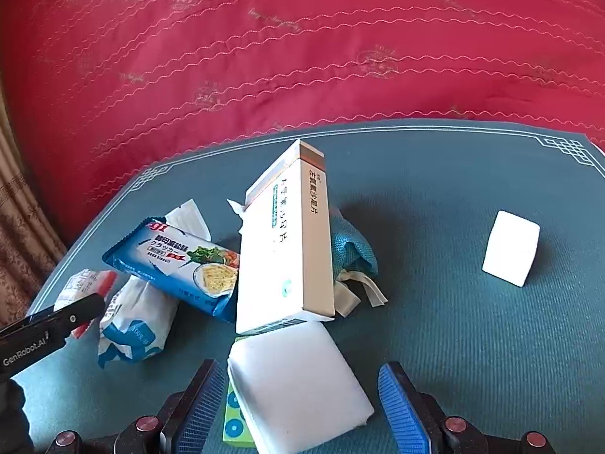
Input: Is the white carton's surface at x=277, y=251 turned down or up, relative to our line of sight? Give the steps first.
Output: Normal (right, down, forward): (-0.79, -0.29, -0.54)
Result: Up.
